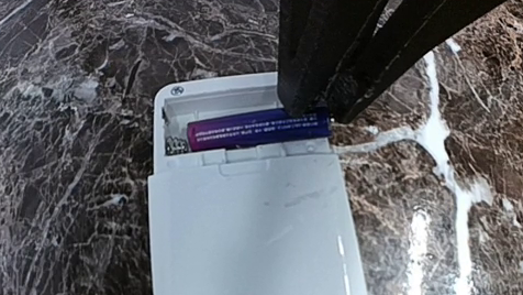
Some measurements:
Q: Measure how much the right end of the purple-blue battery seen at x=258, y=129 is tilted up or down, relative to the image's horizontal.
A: 4° up
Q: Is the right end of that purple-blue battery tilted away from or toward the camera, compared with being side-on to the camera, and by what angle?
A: 5° toward the camera
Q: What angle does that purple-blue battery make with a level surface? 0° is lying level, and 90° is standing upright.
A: 8°
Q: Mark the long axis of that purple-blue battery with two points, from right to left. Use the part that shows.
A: x=329, y=125 and x=187, y=136
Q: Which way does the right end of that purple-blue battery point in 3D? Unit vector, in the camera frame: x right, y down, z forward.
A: [0.99, -0.07, -0.09]
